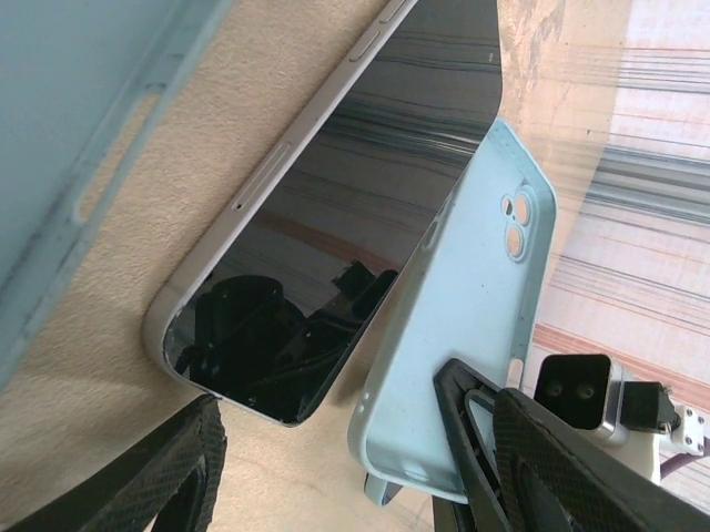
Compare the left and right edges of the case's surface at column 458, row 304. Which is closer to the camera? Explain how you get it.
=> Normal (right, down, forward): [0.66, 0.04, -0.75]
Result: The left edge
